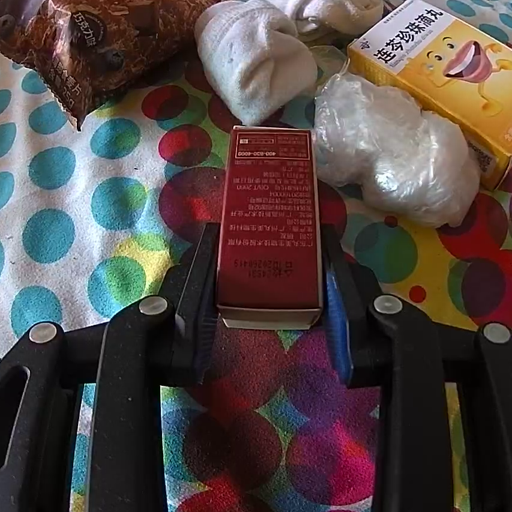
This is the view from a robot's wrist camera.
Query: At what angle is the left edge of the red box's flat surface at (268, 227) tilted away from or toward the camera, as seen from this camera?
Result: away from the camera by 1 degree
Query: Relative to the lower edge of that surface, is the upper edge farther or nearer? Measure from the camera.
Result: farther
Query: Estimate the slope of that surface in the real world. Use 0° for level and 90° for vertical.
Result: 2 degrees
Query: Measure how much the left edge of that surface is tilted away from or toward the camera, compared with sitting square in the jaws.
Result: away from the camera by 1 degree
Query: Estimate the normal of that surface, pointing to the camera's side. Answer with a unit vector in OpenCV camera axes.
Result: [-0.05, -0.36, -0.93]
